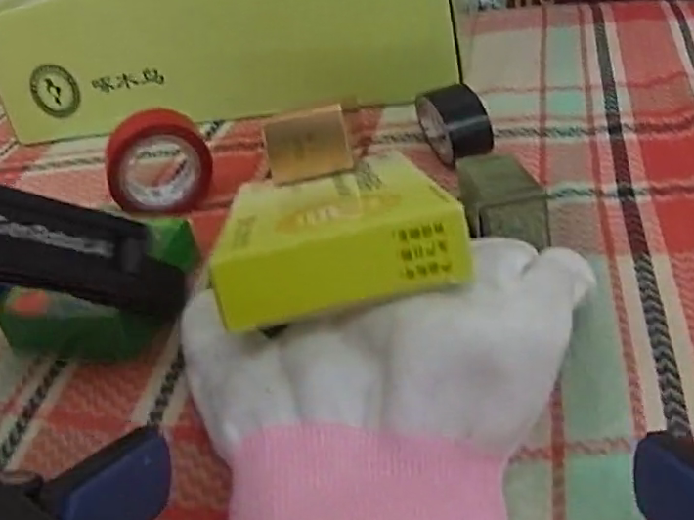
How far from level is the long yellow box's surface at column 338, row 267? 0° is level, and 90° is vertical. 67°
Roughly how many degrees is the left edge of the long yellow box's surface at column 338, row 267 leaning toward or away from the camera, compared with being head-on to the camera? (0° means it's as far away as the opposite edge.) toward by 1°
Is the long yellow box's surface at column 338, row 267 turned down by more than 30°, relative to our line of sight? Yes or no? no
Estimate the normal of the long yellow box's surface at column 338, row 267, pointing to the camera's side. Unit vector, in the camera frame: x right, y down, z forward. [0.03, 0.24, -0.97]
